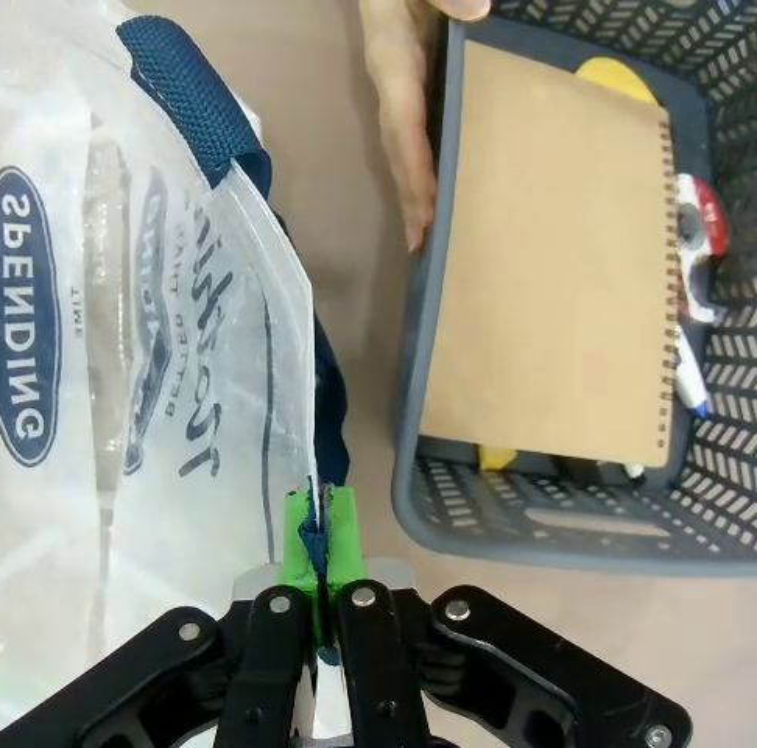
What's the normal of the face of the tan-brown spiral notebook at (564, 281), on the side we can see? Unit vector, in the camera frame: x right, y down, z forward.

(0.17, 0.02, -0.98)

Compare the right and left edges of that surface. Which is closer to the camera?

left

